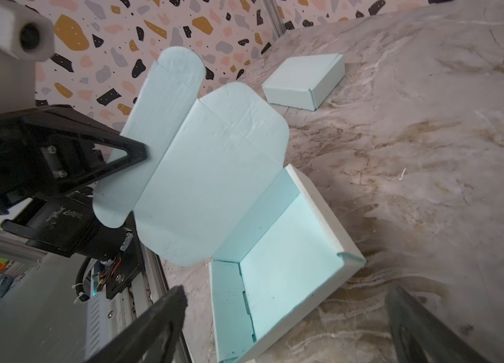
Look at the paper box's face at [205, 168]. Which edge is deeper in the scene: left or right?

Left.

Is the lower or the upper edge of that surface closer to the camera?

Upper.

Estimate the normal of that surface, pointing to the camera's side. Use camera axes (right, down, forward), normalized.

[-0.08, 0.43, -0.90]

